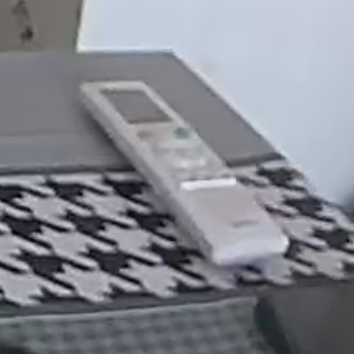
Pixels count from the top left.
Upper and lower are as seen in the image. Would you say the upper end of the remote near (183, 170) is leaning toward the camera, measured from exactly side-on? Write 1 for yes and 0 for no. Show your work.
Ends: upper (92, 71); lower (268, 272)
Axis, lower to upper (right, down, forward): x=-0.47, y=-0.48, z=0.74
Result: 0
